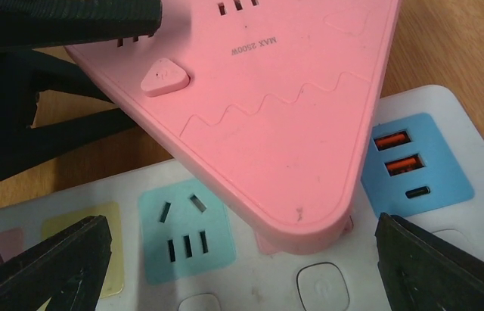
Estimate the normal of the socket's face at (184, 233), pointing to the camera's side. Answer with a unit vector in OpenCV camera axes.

x=-0.15, y=-0.30, z=-0.94

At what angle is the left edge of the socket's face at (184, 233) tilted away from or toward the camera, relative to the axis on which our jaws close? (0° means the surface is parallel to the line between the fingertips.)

away by 9 deg

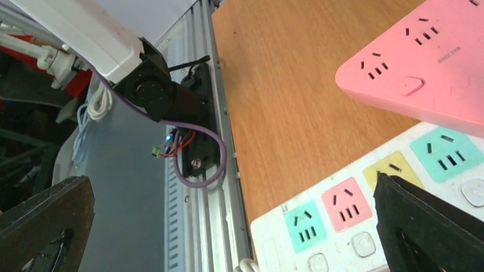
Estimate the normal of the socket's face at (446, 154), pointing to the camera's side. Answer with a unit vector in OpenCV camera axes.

x=-0.67, y=-0.29, z=-0.68

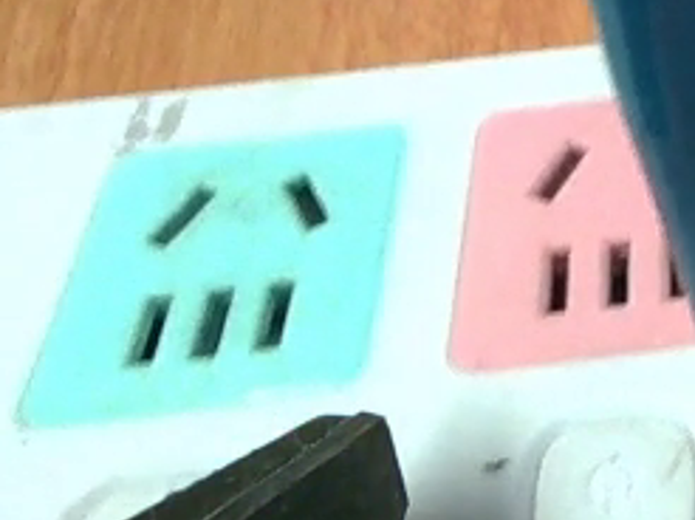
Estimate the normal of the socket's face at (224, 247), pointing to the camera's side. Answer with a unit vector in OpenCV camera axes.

x=-0.38, y=-0.54, z=-0.75

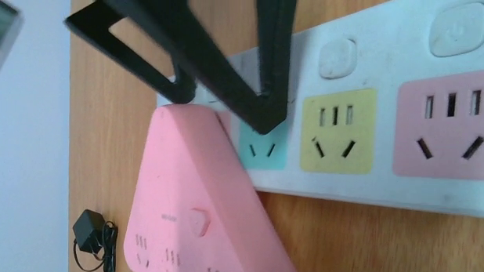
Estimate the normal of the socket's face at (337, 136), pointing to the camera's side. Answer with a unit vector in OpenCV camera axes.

x=-0.71, y=-0.09, z=-0.70

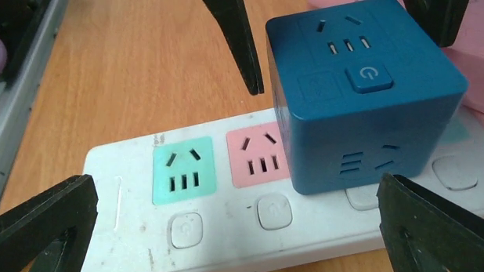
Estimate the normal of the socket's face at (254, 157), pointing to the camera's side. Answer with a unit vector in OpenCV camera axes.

x=-0.15, y=-0.52, z=-0.84

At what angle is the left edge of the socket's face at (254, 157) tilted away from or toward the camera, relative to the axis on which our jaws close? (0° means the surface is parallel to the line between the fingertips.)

away by 9 deg

